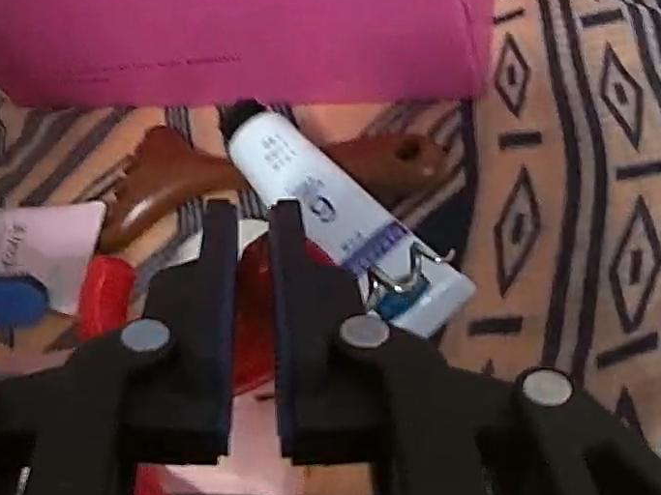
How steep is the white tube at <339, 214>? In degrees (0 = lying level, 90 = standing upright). 22°.
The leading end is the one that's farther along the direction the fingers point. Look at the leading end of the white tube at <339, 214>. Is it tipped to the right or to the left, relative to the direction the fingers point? Left.
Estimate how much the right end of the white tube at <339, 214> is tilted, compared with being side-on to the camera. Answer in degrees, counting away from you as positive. -15
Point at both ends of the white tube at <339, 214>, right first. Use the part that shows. <451, 318> and <228, 107>
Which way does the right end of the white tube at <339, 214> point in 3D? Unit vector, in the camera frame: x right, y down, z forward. x=0.69, y=0.69, z=-0.22
